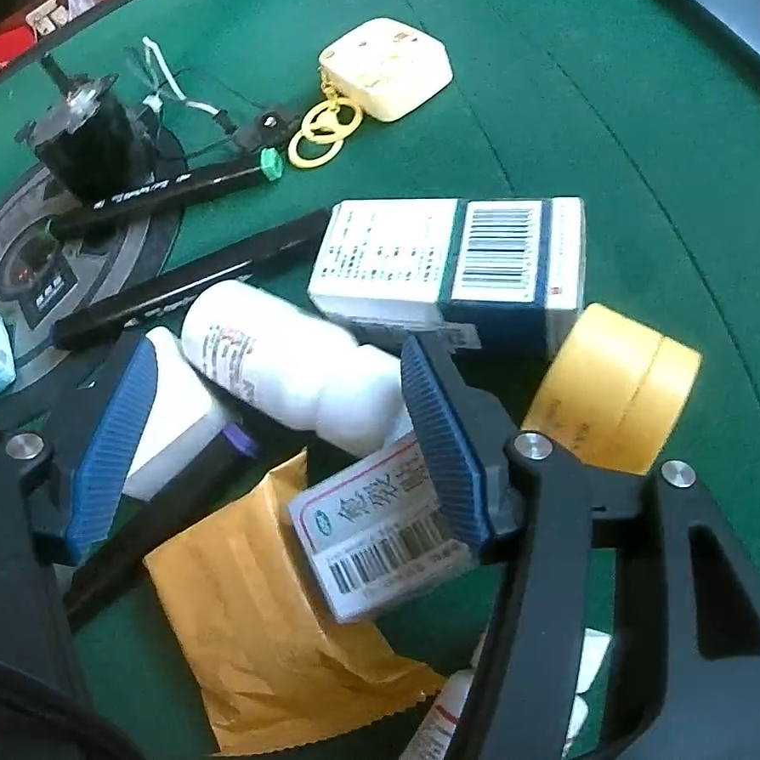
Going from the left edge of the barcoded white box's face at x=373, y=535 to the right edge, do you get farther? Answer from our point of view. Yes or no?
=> no
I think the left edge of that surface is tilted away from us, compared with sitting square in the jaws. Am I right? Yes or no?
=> yes
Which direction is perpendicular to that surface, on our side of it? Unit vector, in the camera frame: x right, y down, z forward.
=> (-0.29, -0.36, -0.89)
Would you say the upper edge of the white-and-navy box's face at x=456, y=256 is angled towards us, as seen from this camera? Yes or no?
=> no
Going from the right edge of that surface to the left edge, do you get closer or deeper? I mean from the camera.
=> deeper
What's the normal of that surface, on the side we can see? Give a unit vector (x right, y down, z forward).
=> (-0.30, -0.34, -0.89)
